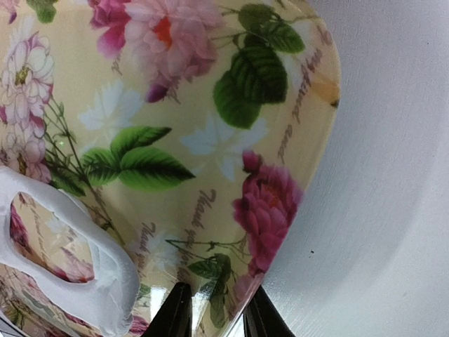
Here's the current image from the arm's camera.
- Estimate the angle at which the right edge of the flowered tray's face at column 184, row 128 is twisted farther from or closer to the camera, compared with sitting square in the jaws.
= 6 degrees closer
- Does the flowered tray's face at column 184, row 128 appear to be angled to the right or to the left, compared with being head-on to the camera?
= left
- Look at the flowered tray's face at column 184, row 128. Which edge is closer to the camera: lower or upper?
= upper
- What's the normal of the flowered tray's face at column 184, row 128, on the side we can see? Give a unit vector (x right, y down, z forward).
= x=-0.09, y=0.34, z=-0.94
